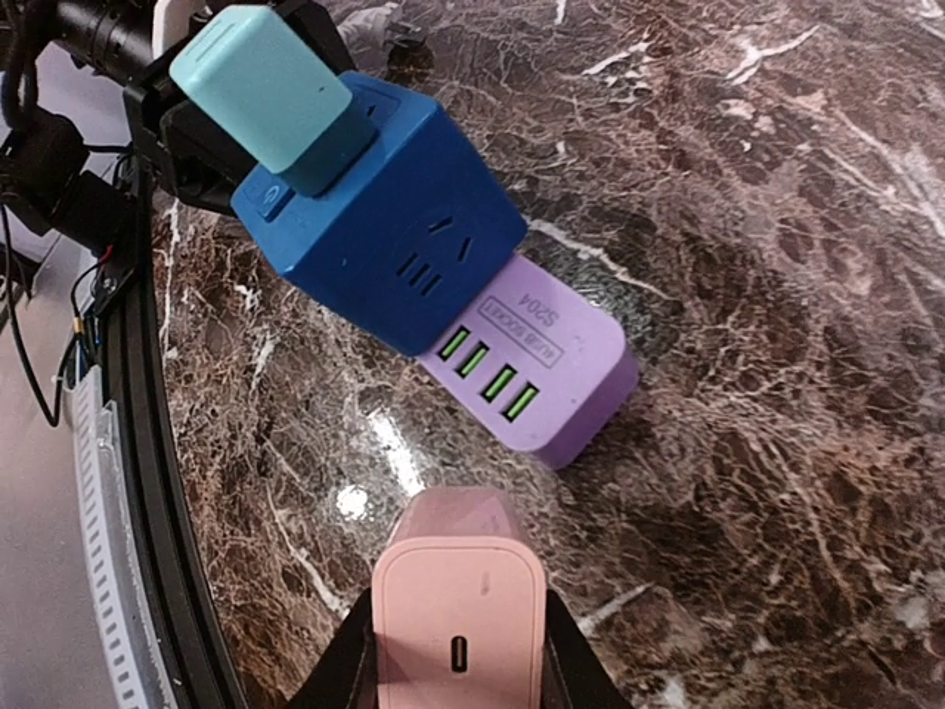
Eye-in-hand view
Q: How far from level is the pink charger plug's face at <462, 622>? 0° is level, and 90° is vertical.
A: 26°
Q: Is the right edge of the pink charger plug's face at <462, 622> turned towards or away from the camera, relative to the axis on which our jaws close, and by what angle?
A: towards by 2°
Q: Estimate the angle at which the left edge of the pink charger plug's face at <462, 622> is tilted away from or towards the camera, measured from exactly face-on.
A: away by 2°
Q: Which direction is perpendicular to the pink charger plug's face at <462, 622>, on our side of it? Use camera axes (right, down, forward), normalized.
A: x=-0.02, y=-0.15, z=-0.99
